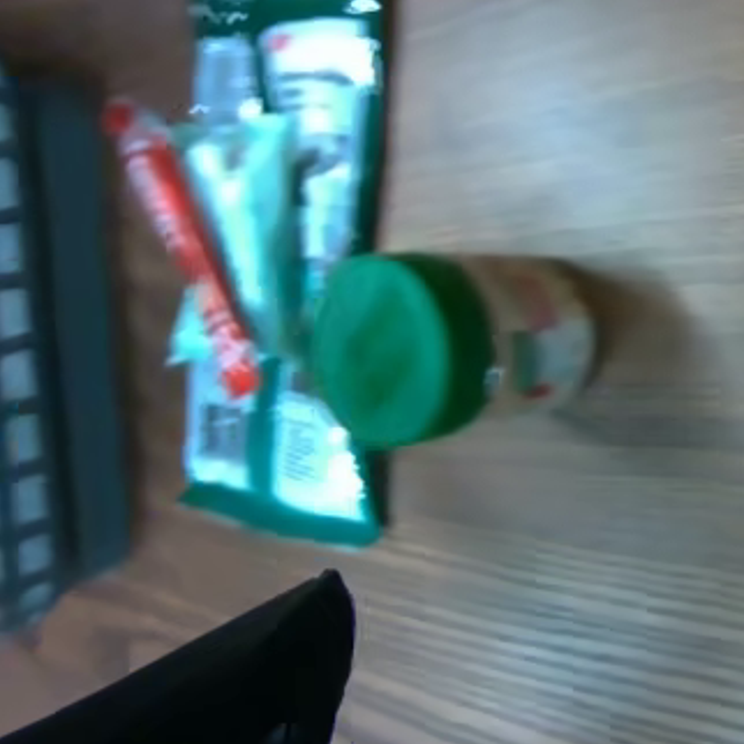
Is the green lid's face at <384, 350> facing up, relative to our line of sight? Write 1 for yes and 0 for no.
0
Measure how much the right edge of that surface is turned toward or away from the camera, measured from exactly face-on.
50 degrees toward
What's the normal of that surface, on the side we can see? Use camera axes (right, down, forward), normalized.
[-0.77, 0.12, -0.63]
